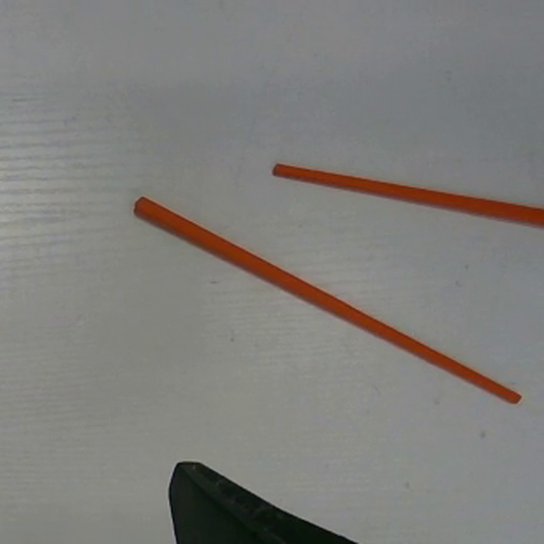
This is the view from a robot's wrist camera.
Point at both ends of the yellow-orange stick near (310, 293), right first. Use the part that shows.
(519, 401) and (135, 203)
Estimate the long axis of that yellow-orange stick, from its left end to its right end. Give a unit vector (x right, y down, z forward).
[0.85, 0.48, 0.23]
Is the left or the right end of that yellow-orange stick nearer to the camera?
left
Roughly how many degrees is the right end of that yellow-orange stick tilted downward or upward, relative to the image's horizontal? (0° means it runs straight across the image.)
27 degrees down
